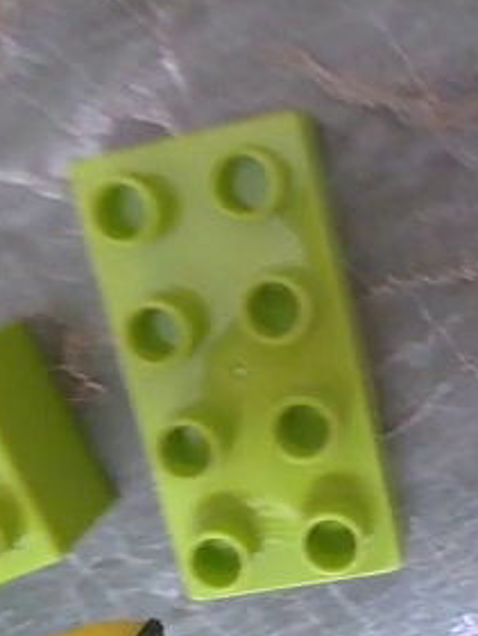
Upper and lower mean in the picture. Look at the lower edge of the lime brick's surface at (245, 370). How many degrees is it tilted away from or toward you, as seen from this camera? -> Away by 13 degrees.
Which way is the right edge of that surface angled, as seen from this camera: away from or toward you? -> Toward.
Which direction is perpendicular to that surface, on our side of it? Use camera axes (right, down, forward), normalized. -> (-0.24, 0.16, -0.96)
